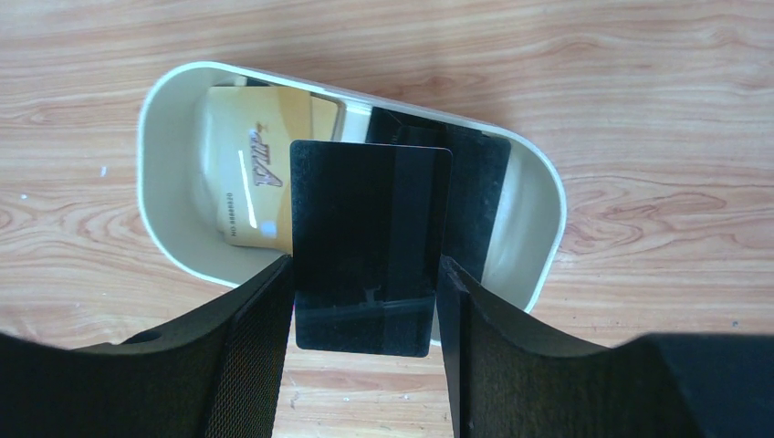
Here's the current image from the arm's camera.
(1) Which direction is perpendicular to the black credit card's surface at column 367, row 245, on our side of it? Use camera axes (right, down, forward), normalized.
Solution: [0.04, 0.30, -0.95]
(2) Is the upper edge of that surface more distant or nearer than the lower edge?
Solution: Nearer.
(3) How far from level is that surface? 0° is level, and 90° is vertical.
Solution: 11 degrees.
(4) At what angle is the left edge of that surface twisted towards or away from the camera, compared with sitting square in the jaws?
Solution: Towards by 2 degrees.
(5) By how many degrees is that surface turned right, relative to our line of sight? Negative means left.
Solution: 0
